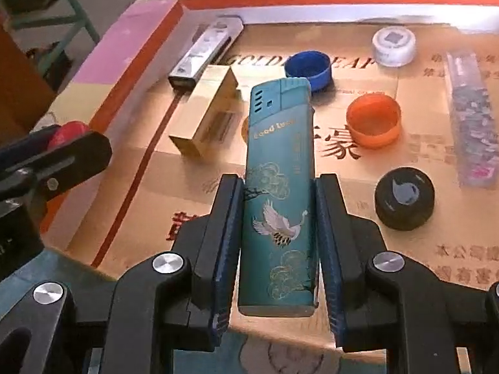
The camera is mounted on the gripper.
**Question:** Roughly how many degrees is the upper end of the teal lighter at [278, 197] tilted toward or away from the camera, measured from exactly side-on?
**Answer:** 25° away from the camera

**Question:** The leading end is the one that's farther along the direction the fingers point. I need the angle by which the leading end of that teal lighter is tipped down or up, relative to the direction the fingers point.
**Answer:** 36° up

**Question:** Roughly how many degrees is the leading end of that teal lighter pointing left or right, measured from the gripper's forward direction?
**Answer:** 0°

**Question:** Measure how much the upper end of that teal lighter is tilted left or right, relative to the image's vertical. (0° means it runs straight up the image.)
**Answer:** 0°

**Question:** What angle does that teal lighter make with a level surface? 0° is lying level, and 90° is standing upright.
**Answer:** 7°

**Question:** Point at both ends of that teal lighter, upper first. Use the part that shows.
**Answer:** [279, 77] and [277, 316]

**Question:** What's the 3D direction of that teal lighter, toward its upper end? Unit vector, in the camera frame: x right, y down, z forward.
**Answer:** [0.05, -0.91, 0.41]

